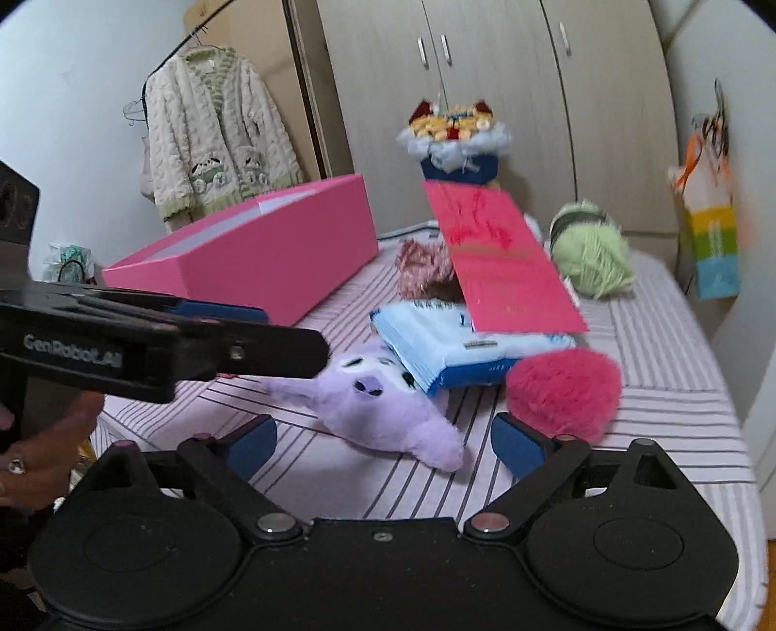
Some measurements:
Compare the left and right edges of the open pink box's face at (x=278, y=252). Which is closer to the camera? left
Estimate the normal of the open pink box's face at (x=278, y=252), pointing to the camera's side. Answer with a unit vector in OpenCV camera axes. (0.89, 0.04, -0.46)
